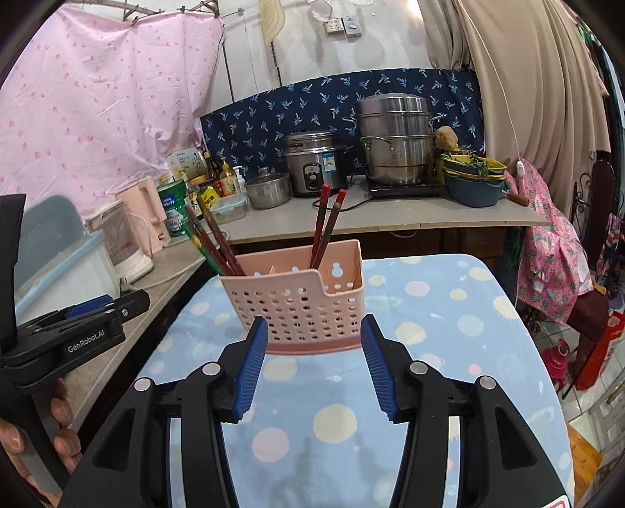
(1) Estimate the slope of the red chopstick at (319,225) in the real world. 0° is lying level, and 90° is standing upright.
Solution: 69°
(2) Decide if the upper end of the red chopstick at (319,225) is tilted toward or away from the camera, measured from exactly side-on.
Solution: Toward the camera
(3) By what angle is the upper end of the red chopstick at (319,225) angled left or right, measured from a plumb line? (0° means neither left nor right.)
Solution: 18° right
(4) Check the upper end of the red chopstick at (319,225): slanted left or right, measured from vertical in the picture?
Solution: Right
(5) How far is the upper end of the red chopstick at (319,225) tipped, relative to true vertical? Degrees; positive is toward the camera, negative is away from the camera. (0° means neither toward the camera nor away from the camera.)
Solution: 12
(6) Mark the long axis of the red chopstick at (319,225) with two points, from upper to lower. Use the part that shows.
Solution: (327,183) and (311,267)
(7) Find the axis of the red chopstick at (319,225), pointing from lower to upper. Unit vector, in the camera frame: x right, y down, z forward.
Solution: [0.14, -0.78, -0.62]
